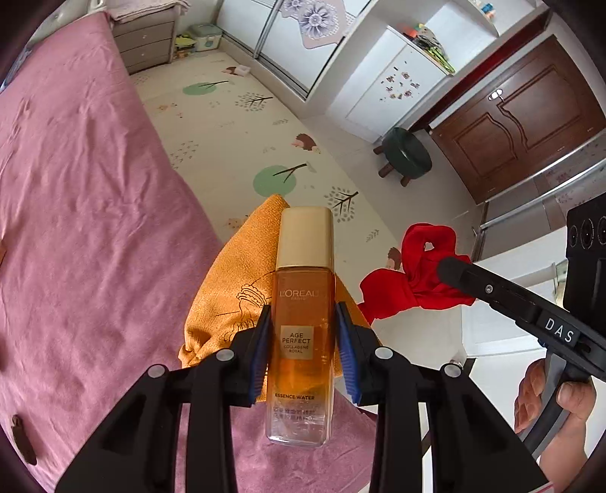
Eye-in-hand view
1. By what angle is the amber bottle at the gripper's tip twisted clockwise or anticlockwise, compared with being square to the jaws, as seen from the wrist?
2° clockwise
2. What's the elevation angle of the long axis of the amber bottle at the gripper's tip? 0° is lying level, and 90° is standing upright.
3°
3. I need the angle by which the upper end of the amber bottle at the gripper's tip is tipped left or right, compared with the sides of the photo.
2° right
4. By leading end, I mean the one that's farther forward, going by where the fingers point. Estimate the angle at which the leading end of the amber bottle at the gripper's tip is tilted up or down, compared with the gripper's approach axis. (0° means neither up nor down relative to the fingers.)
56° up
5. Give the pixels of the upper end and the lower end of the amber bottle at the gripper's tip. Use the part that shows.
(305, 206) and (297, 445)
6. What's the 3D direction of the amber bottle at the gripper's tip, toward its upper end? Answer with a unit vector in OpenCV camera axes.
[0.04, -0.94, 0.34]
